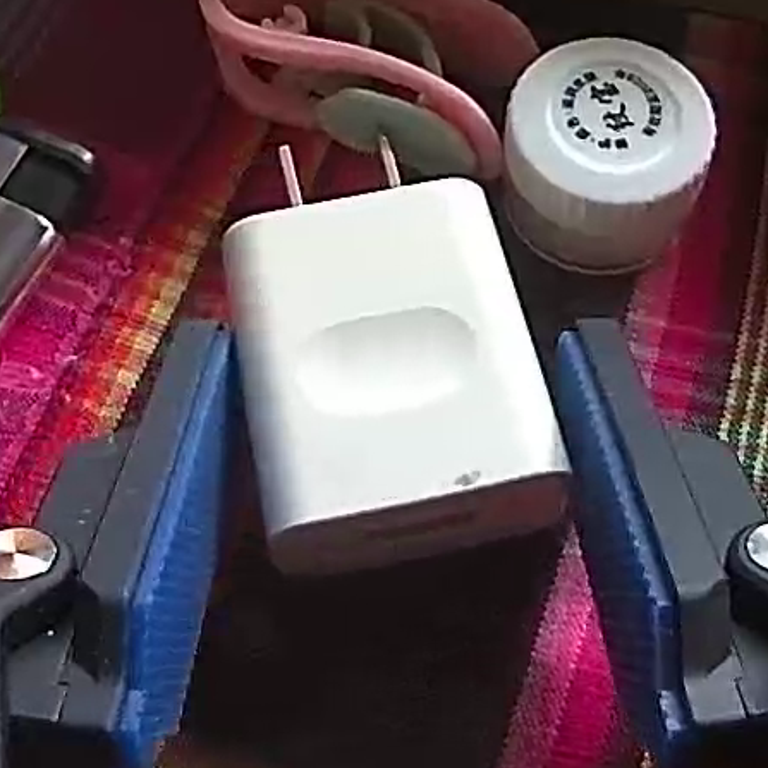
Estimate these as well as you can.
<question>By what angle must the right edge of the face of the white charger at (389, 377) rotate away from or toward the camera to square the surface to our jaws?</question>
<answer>turn it away from the camera by 3°</answer>
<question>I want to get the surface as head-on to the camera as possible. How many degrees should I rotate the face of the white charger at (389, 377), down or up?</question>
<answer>turn it down by 28°</answer>
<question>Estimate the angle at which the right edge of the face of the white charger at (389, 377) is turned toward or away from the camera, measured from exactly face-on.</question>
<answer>toward by 3°</answer>
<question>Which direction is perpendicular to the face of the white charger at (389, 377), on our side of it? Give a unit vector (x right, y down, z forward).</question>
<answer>(-0.06, -0.46, -0.89)</answer>
